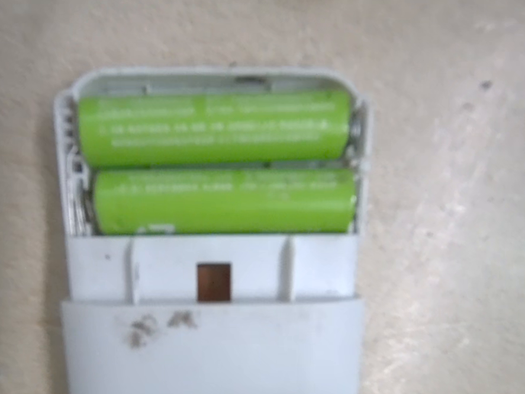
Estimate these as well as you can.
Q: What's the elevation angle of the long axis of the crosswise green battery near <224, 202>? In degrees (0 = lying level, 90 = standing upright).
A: 1°
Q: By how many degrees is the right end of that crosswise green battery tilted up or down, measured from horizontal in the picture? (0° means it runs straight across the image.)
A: 1° down
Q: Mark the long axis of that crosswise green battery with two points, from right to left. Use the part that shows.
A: <355, 204> and <93, 200>
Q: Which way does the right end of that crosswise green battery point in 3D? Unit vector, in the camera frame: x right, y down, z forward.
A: [0.99, 0.03, 0.11]
